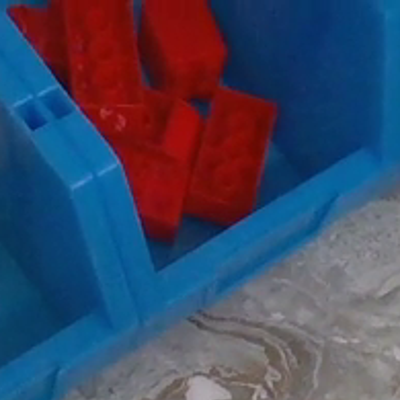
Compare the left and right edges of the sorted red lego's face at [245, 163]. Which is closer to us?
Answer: Left.
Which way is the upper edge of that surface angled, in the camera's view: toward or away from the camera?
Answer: Away.
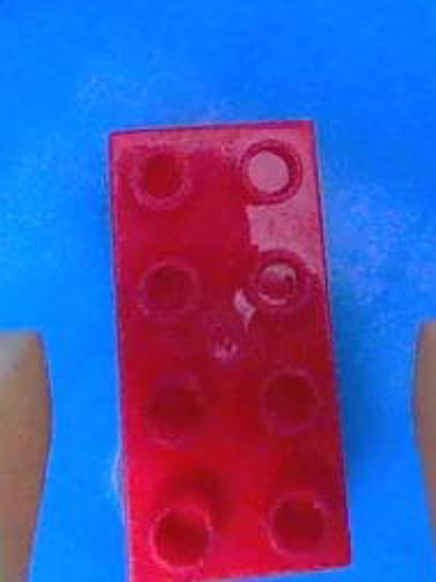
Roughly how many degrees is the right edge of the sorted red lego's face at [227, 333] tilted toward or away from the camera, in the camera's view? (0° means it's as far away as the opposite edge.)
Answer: 4 degrees away.
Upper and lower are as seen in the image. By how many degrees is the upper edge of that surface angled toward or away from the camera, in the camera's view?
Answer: 8 degrees toward.
